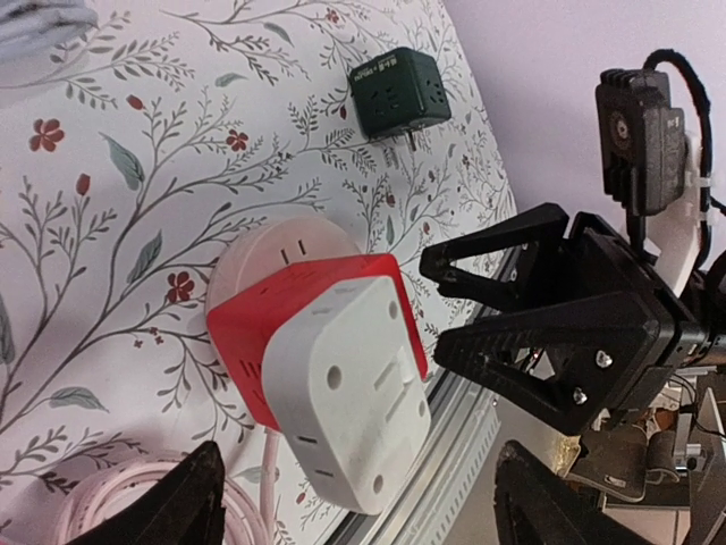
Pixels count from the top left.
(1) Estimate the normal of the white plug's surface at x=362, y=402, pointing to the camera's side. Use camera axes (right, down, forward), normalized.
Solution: x=0.84, y=-0.12, z=-0.52
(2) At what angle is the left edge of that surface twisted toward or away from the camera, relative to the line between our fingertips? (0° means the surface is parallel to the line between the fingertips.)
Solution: 57 degrees toward.
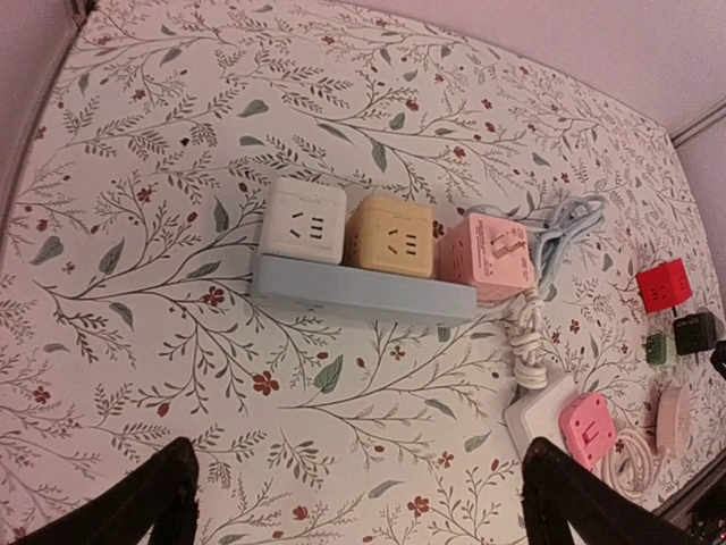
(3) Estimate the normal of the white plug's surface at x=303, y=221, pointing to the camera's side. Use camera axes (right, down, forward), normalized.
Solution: x=0.31, y=-0.26, z=-0.92
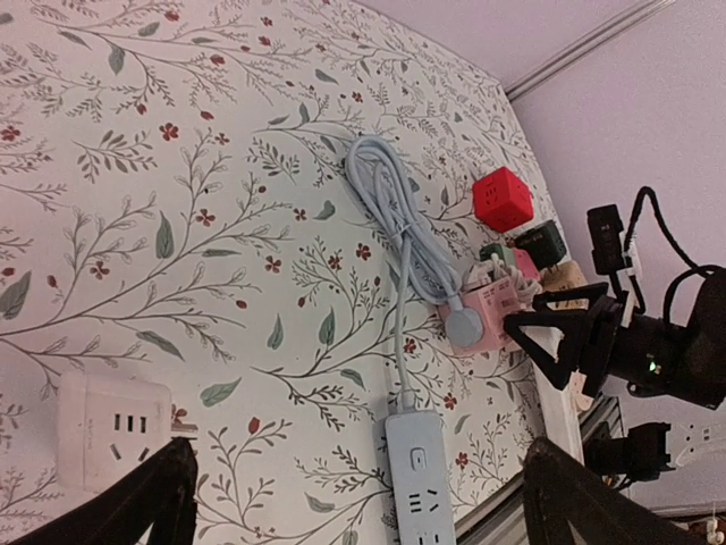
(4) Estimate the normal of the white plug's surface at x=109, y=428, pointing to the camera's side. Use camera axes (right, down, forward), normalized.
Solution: x=0.62, y=-0.30, z=-0.73
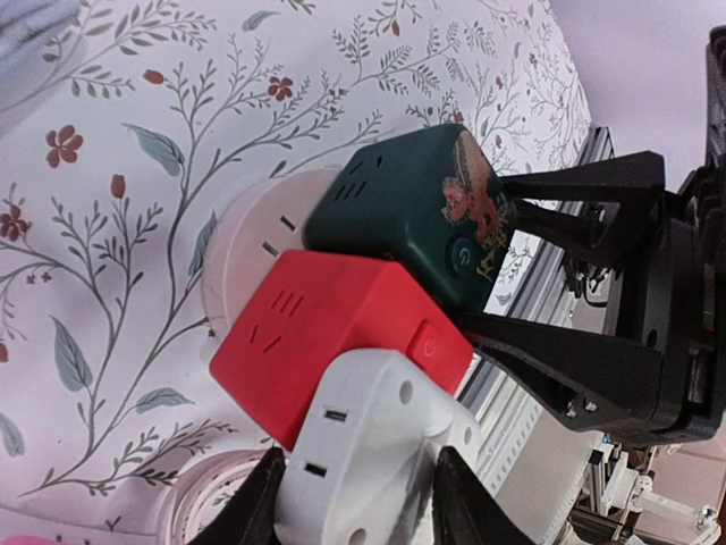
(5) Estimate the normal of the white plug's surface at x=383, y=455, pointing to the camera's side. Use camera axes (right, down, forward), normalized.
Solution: x=0.76, y=-0.05, z=-0.65
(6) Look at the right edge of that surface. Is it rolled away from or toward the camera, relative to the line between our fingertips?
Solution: Away.
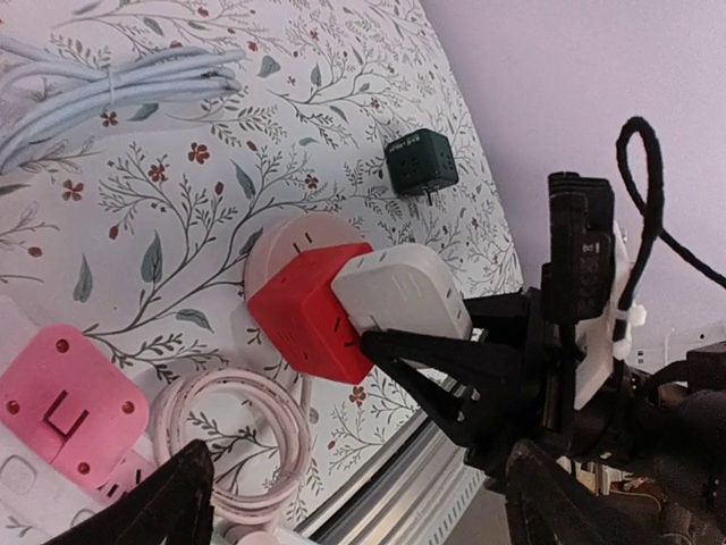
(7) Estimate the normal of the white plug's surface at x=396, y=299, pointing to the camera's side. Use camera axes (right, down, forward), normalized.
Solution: x=-0.42, y=0.53, z=-0.74
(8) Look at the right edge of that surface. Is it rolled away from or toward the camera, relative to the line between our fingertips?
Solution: Toward.
